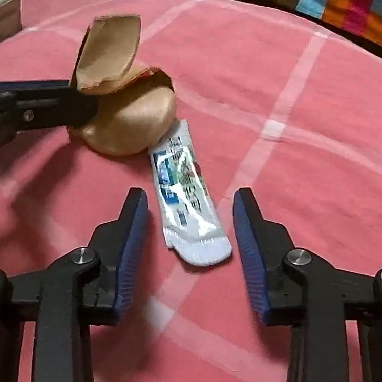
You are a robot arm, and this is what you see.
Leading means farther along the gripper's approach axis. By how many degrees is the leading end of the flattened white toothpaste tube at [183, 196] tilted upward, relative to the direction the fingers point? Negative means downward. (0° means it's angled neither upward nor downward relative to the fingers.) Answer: 29
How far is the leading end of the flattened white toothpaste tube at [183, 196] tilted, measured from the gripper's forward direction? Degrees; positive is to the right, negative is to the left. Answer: -13
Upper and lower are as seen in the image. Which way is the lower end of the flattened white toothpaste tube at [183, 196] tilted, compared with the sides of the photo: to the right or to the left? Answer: right
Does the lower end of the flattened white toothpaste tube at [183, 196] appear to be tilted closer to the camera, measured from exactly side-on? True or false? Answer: true
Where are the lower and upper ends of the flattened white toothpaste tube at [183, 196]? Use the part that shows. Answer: [200, 269] and [166, 122]
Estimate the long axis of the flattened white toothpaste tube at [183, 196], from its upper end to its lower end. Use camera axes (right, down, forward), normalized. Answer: [0.21, 0.83, -0.52]
